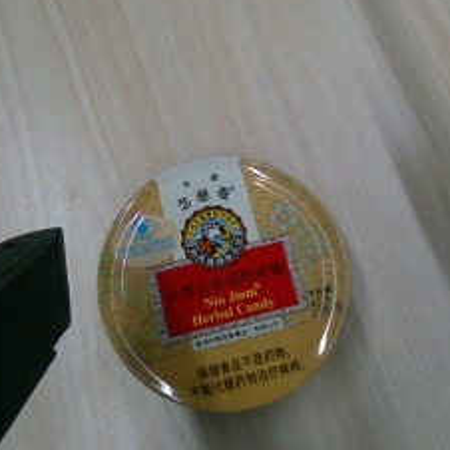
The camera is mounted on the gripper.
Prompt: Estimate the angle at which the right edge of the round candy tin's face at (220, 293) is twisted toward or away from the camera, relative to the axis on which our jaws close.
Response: 0 degrees

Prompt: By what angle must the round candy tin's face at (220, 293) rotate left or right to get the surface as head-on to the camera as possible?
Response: turn it 1 degree right

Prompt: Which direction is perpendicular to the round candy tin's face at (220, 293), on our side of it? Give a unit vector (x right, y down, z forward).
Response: x=-0.01, y=-0.20, z=-0.98

